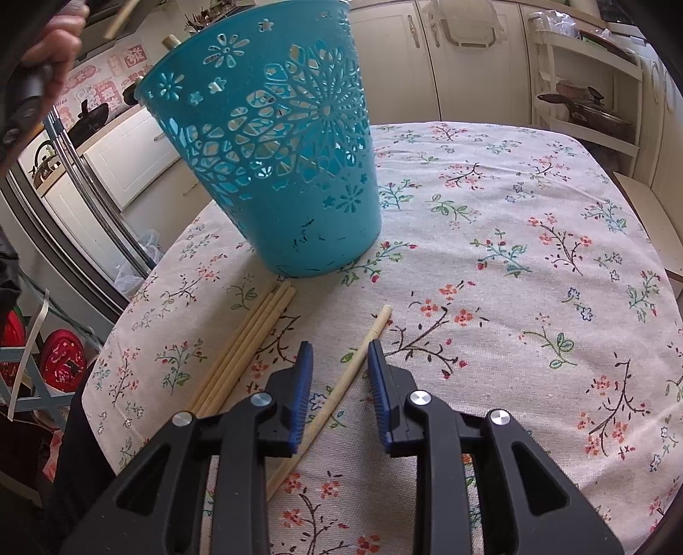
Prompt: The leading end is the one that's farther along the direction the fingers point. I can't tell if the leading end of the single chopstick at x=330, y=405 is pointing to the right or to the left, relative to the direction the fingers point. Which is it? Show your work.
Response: Ends: upper x=389, y=305; lower x=264, y=499
Axis, lower to upper (right, down, forward): [0.51, -0.71, 0.48]
Fingers: [0.00, -0.22, 0.97]
Result: right

